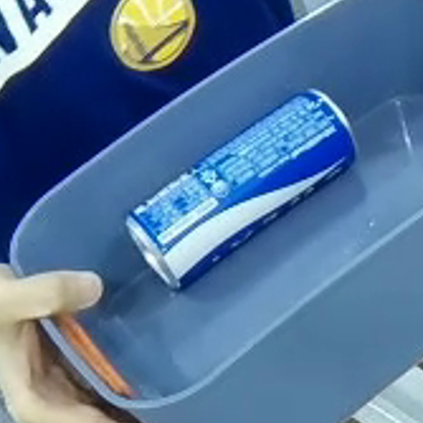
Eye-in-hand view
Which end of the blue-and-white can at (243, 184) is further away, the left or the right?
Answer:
the right end
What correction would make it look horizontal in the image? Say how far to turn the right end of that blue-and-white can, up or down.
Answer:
turn it 37 deg down
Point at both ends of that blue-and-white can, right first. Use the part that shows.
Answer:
(343, 114) and (147, 259)
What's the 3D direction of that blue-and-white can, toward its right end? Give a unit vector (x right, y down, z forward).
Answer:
(0.78, -0.61, 0.14)
